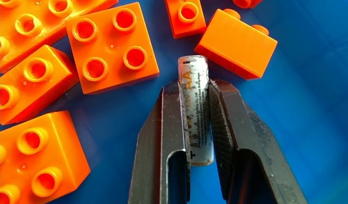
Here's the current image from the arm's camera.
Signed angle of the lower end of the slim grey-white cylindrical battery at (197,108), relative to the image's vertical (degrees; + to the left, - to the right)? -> -6
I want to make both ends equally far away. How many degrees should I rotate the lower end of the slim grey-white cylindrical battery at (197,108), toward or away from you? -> turn it toward me by 14 degrees
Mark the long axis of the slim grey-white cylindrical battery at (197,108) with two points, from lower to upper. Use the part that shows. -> (202,165) and (192,55)
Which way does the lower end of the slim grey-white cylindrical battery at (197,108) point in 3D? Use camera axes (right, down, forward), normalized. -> (0.10, 0.98, 0.18)
